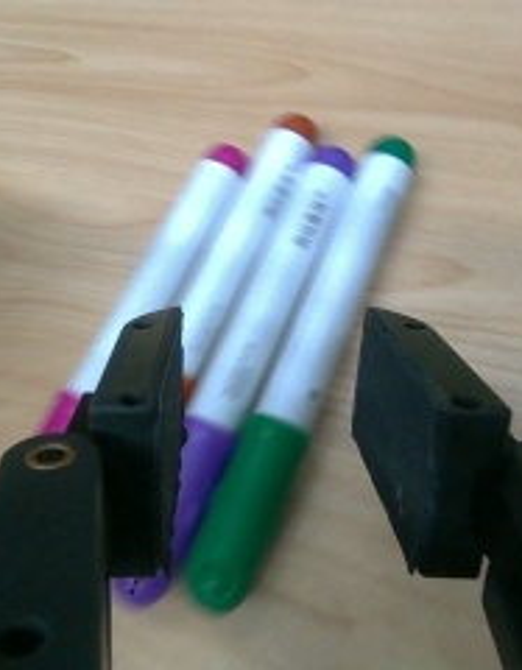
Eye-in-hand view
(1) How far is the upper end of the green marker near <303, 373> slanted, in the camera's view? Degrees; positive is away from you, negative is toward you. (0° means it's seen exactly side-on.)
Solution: 17
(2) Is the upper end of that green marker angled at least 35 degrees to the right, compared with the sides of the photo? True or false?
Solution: False
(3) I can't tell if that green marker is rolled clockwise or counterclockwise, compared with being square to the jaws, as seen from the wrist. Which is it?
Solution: CW
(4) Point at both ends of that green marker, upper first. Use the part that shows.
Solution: <400, 139> and <204, 606>
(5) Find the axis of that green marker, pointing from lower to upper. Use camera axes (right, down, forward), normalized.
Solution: x=0.39, y=-0.88, z=0.28
